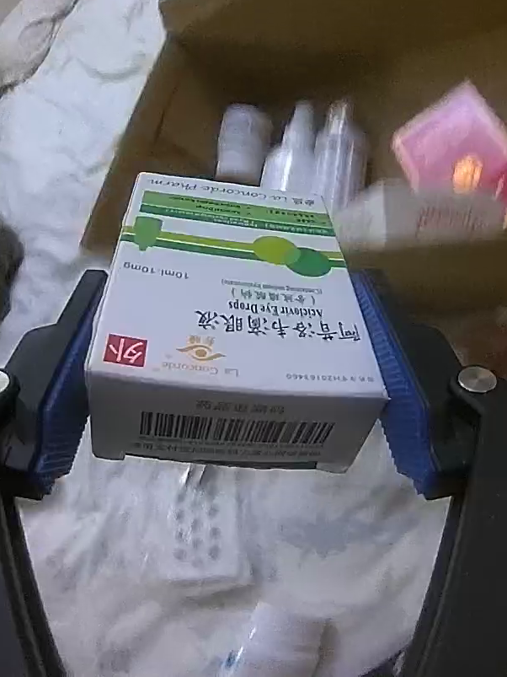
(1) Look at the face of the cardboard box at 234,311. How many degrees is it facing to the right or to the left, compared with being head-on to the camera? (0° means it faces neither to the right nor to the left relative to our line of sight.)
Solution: 10 degrees to the right
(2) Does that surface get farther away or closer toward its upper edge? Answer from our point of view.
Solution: farther away
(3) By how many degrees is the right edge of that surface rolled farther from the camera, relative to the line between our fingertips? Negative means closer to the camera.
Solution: 6
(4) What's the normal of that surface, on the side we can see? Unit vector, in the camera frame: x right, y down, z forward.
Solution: (0.14, -0.71, -0.69)
